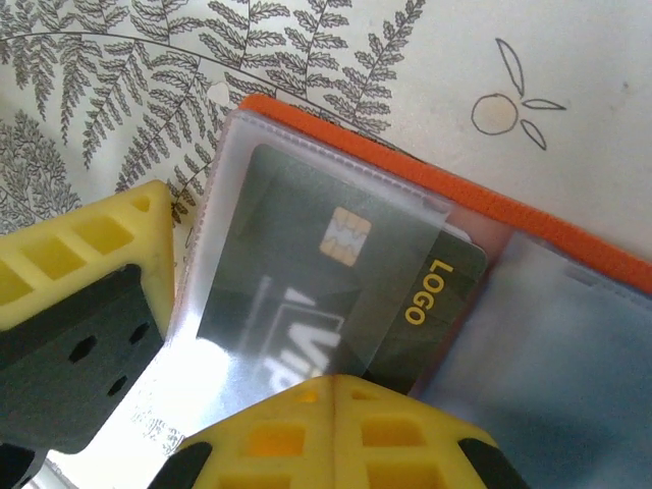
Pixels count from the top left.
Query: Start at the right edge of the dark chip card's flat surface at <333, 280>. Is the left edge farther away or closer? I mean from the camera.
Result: farther away
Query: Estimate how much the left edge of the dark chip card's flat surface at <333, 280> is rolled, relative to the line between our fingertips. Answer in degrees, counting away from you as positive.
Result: 25
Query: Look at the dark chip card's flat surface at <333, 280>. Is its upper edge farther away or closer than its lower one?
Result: closer
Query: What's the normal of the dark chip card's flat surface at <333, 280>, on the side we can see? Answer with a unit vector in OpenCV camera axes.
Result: (-0.42, 0.17, -0.89)
